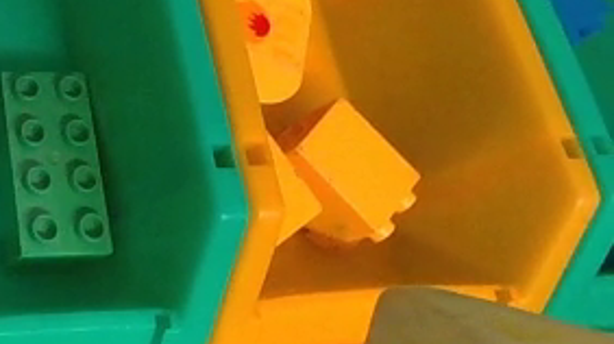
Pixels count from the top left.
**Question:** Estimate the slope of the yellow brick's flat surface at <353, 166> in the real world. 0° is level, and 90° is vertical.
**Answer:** 2 deg.

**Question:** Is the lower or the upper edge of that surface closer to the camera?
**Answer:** Lower.

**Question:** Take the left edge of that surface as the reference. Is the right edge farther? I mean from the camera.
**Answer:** Yes.

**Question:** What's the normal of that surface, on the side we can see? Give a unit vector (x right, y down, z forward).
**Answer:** x=0.54, y=-0.28, z=-0.79

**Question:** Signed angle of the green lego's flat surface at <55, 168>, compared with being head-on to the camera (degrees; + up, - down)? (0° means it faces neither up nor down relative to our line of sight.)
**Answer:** 16

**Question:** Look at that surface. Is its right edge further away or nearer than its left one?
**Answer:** Further away.

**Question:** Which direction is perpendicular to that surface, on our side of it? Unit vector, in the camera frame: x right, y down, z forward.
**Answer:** x=0.52, y=-0.28, z=-0.81

